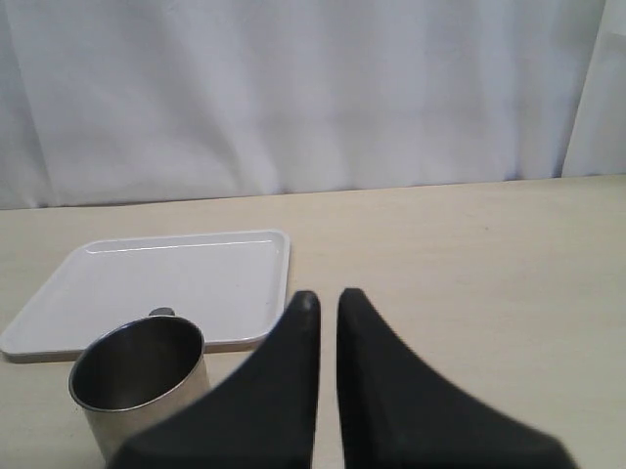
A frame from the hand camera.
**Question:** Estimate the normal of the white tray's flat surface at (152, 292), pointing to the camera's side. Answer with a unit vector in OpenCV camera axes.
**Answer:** x=-0.07, y=-0.87, z=-0.49

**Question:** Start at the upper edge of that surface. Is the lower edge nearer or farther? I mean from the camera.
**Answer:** nearer

